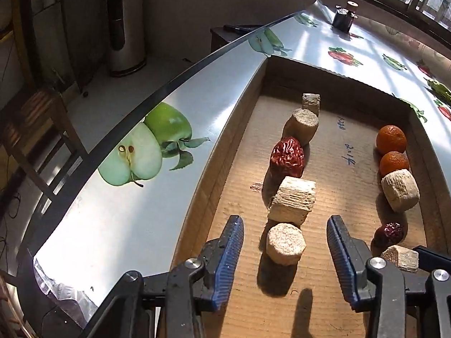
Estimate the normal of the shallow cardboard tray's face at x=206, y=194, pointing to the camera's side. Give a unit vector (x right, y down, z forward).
[0.94, 0.12, -0.31]
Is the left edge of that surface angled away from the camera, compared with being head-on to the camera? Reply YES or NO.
NO
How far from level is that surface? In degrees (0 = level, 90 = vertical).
78 degrees
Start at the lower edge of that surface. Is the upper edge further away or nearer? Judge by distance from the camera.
nearer
